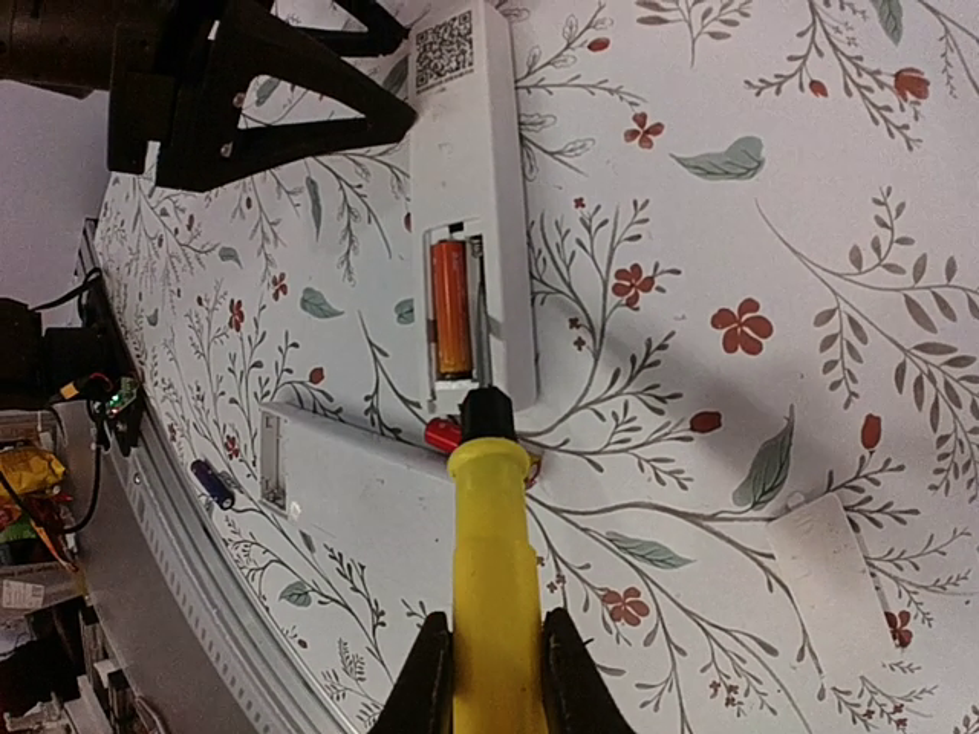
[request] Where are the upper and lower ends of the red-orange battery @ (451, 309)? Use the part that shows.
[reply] (446, 240) and (457, 378)
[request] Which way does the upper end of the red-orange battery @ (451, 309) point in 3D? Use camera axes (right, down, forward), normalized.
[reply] [-0.09, -1.00, 0.03]
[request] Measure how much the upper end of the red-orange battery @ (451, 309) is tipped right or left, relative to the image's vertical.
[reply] left by 5°
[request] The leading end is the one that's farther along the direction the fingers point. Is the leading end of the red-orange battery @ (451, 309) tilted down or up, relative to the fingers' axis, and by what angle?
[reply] up by 63°
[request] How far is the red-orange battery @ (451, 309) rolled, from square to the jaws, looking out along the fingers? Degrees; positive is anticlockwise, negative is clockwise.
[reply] 4
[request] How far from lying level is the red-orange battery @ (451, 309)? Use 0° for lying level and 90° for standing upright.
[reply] 0°
